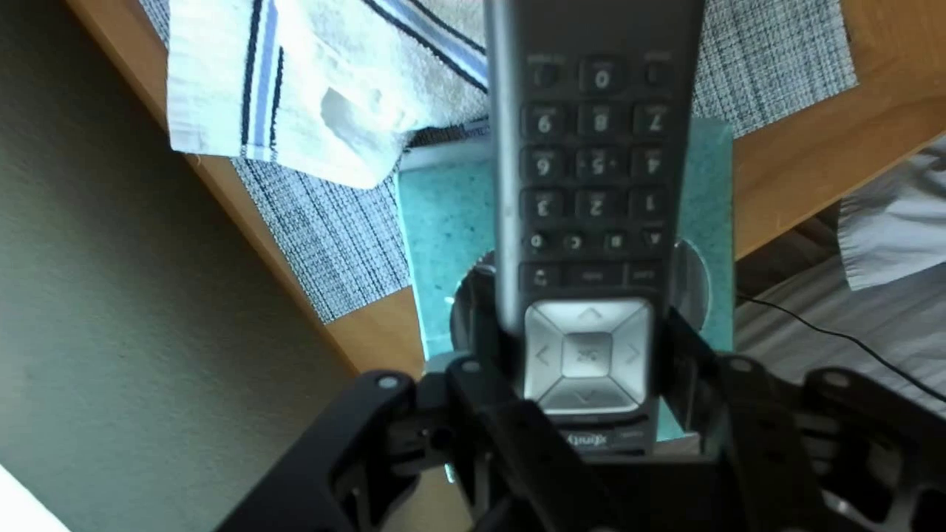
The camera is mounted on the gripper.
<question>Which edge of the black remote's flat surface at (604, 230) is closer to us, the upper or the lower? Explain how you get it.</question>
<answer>Normal (right, down, forward): (0.05, 0.35, -0.93)
Result: Upper.</answer>
